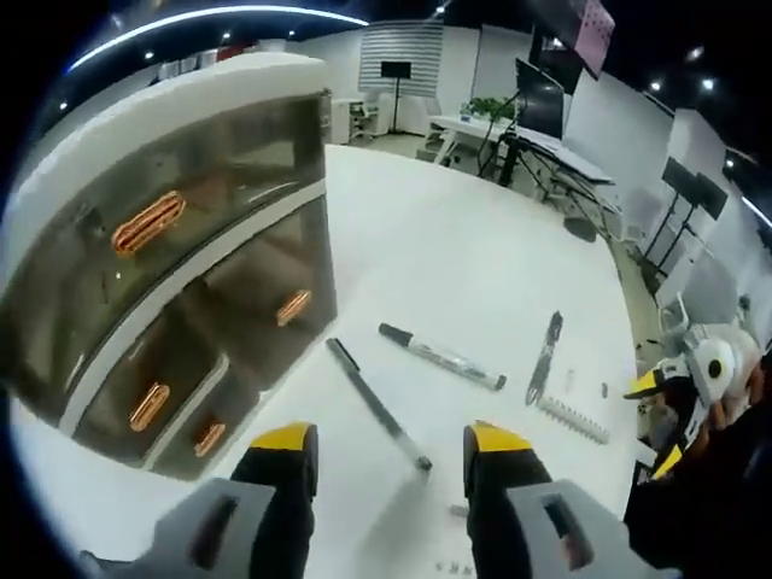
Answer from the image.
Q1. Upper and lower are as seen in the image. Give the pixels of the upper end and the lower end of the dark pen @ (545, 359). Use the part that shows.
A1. (558, 311) and (529, 405)

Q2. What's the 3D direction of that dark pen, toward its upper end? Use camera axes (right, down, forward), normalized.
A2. (0.62, -0.52, 0.59)

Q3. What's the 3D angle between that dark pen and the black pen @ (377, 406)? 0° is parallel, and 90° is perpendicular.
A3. 73 degrees

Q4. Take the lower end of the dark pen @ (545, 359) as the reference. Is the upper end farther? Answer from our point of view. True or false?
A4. true

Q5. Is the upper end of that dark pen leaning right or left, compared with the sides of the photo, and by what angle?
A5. right by 17 degrees

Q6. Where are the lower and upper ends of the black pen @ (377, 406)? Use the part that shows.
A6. (428, 471) and (329, 337)

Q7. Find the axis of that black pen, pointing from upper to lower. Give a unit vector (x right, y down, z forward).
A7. (0.57, 0.62, -0.54)

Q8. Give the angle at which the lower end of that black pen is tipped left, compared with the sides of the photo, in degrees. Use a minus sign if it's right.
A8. -36

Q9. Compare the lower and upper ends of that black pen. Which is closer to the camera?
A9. the lower end

